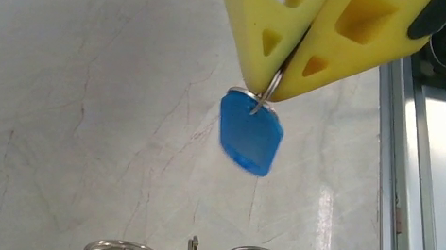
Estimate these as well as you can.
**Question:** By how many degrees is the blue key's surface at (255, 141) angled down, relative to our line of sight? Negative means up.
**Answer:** 5

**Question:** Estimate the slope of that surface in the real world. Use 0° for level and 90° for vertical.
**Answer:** 43°

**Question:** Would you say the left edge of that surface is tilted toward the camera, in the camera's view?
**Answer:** No

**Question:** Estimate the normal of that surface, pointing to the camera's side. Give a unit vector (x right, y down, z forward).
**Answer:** x=-0.30, y=0.05, z=-0.95

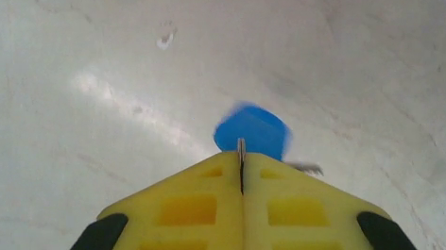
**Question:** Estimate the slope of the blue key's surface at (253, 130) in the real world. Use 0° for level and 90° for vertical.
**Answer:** 0°

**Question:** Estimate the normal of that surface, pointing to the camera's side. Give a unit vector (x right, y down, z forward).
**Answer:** x=-0.19, y=0.28, z=-0.94

